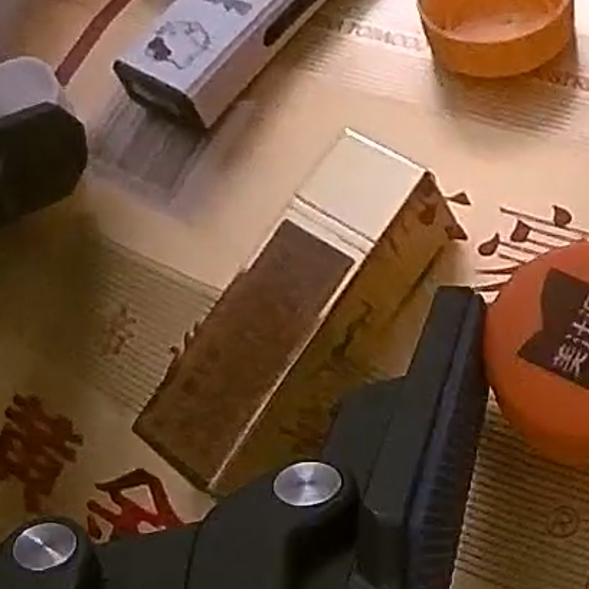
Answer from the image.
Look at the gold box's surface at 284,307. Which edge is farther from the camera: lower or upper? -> upper
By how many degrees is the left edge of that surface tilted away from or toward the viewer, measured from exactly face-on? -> away by 24°
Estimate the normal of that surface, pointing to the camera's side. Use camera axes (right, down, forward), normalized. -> x=-0.37, y=-0.34, z=-0.86
